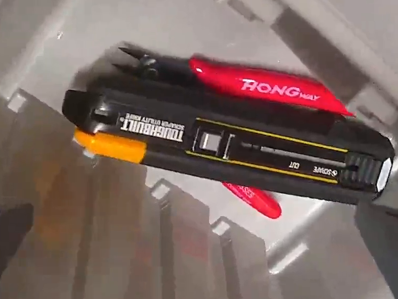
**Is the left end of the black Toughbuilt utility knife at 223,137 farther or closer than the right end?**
closer

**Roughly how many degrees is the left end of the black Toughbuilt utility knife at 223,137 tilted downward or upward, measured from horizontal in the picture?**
12° up

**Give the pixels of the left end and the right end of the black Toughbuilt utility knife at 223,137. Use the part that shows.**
63,101 and 391,173

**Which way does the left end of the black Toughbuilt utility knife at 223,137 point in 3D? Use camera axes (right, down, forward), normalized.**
(-0.95, -0.20, -0.24)

